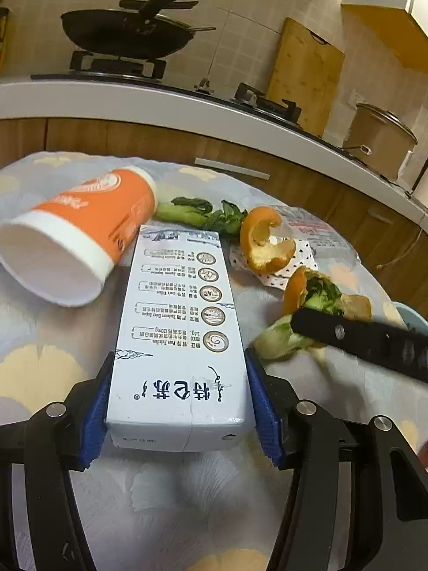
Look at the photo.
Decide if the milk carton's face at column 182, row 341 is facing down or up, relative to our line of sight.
Up.

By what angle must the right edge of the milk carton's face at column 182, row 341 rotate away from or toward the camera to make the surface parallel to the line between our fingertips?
Turn it 5° toward the camera.

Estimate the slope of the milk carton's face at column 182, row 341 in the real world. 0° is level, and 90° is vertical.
11°.

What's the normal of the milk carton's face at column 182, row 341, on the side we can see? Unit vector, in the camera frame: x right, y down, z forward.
[0.18, -0.74, -0.65]

